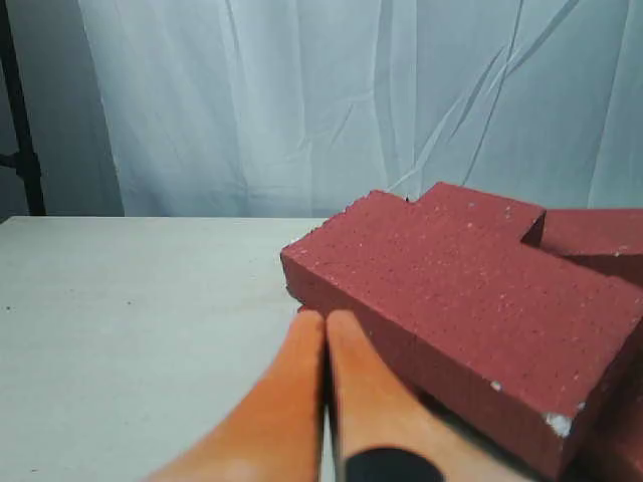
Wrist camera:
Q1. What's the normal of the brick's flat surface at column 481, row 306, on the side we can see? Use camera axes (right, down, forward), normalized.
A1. (-0.15, -0.78, -0.60)

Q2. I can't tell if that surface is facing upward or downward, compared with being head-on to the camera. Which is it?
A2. upward

